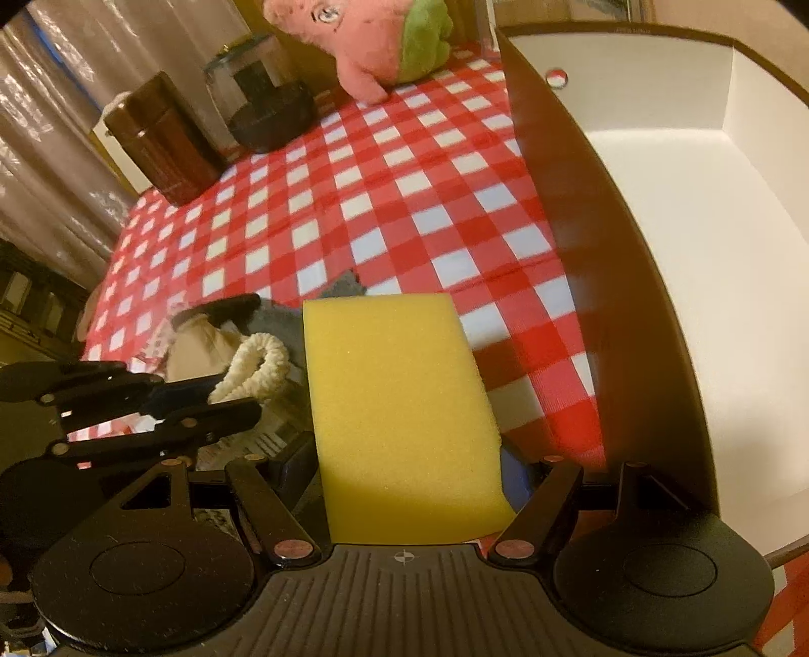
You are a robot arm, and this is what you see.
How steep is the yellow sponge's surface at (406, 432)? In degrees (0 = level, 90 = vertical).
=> 21 degrees
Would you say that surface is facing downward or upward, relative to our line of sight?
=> Up
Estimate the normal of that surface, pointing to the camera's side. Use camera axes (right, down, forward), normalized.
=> x=0.05, y=-0.57, z=-0.82
